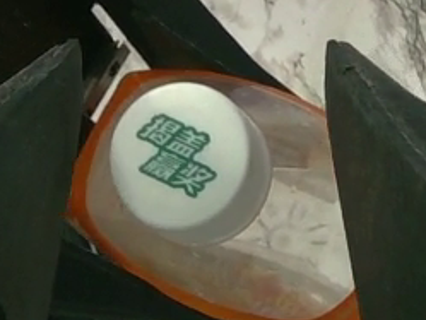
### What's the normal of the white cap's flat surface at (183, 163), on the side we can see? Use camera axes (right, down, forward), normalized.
[-0.14, 0.05, -0.99]

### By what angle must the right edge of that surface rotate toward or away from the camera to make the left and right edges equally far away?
turn it away from the camera by 10 degrees

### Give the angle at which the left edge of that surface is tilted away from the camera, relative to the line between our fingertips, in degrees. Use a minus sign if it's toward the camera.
6

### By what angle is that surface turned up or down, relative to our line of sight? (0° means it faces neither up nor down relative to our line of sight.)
down by 3 degrees

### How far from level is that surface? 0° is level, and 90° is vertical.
26 degrees

